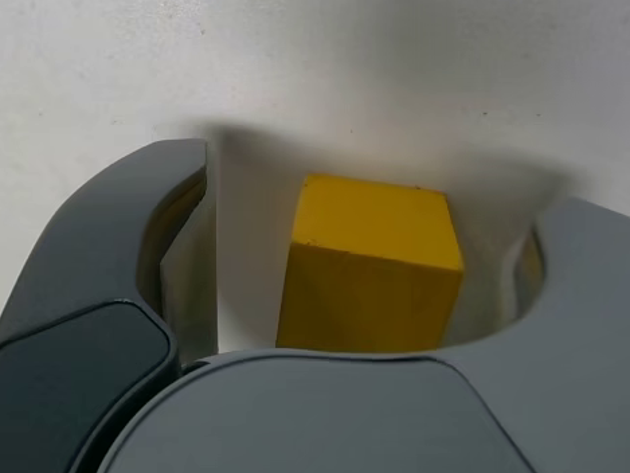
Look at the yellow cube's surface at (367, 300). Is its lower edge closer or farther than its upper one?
farther

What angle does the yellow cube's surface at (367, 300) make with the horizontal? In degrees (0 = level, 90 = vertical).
8°

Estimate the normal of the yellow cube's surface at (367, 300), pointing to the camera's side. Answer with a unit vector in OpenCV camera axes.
x=0.00, y=0.42, z=-0.91

